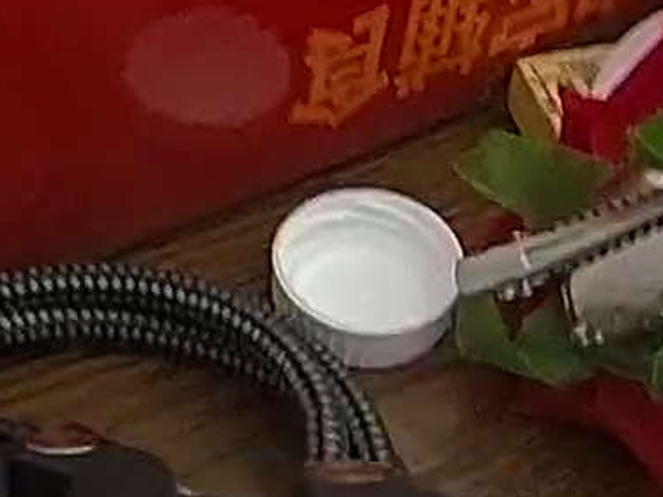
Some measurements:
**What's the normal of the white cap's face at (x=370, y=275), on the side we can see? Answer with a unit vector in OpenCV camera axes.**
[0.04, -0.71, -0.71]

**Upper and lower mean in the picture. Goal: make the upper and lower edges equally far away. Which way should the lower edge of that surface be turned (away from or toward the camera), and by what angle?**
turn it away from the camera by 44°

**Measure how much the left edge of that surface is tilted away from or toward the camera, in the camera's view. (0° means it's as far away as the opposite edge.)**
toward by 5°

